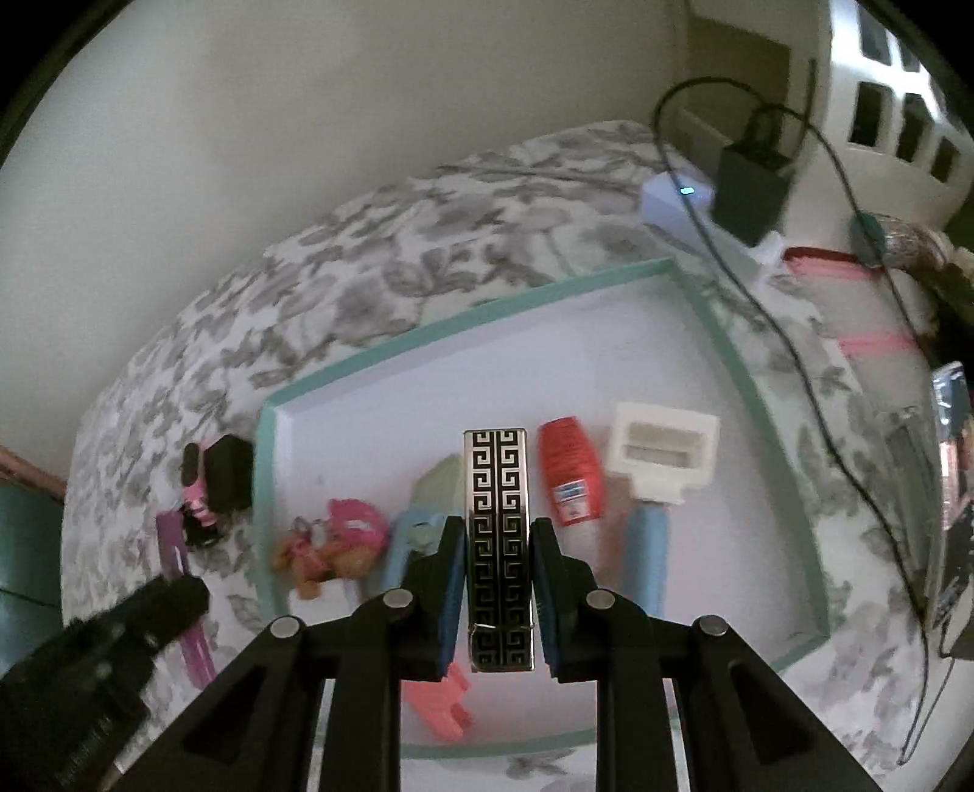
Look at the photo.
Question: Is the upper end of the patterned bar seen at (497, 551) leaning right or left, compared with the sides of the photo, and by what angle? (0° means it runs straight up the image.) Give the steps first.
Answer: Ends: upper (498, 429); lower (495, 671)
Result: 1° right

